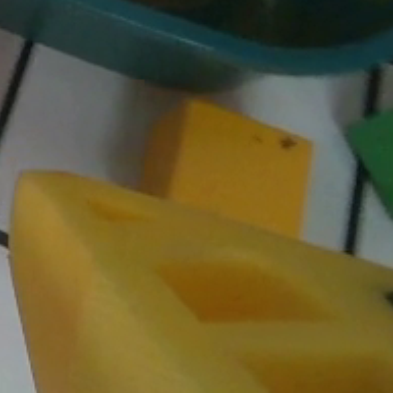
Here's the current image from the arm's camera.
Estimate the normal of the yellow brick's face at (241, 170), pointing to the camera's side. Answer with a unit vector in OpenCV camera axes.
[0.36, -0.17, -0.92]
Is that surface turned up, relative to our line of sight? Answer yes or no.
Yes.
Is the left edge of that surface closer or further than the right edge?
Closer.
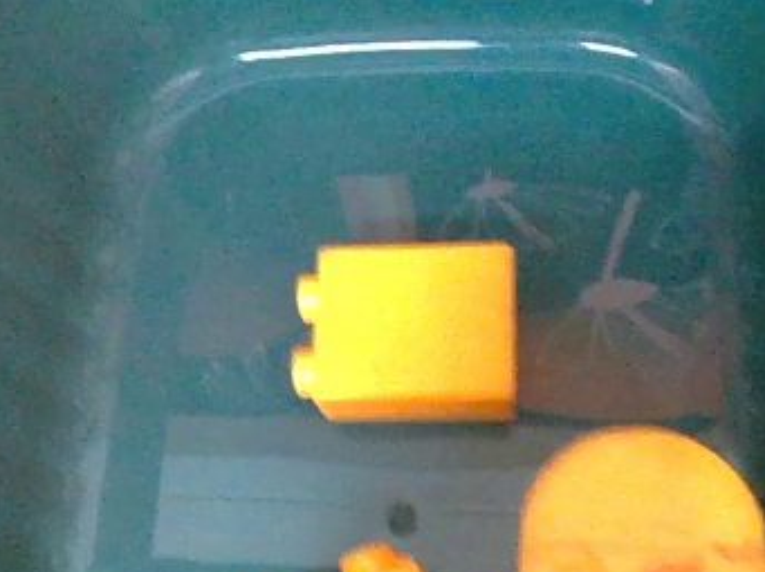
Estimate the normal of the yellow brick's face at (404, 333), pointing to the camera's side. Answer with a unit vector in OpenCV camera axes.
[-0.15, -0.39, -0.91]
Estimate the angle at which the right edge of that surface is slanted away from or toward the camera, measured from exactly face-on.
Toward by 8°.
